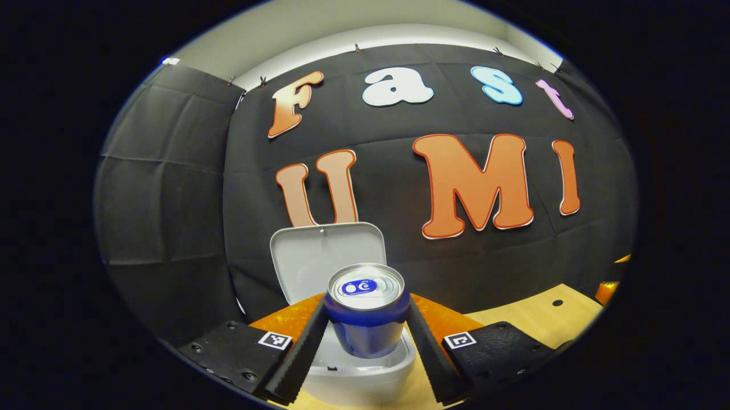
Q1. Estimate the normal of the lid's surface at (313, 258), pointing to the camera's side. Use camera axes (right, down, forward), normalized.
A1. [0.12, 0.06, -0.99]

